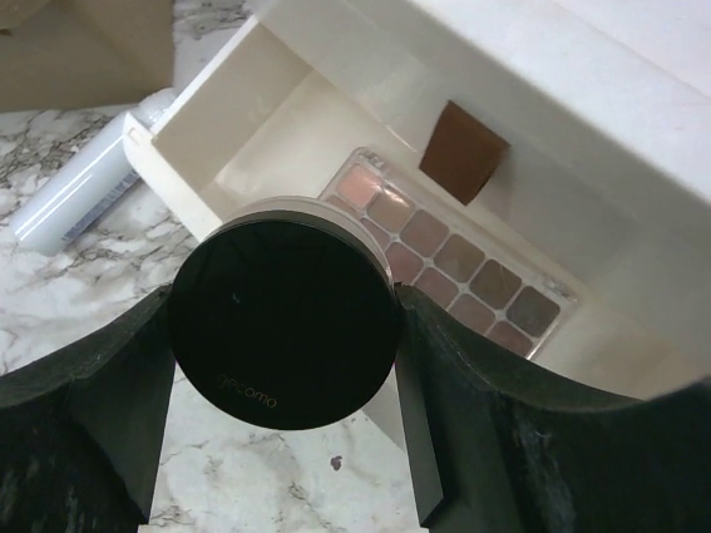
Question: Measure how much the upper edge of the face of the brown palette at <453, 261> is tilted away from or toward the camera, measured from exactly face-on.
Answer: Away from the camera by 7°

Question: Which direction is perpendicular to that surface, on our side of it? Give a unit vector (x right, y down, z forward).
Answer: x=-0.14, y=-0.10, z=-0.99

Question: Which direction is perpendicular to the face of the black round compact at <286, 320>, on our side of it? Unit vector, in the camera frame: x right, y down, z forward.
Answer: x=-0.02, y=0.29, z=-0.96

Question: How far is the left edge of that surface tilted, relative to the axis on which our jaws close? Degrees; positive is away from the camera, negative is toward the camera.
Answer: 5

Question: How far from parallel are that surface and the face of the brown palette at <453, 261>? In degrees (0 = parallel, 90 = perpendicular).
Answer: 24°

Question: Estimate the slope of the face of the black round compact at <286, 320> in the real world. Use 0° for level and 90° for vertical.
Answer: 24°

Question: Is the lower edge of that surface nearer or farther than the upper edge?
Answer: Farther

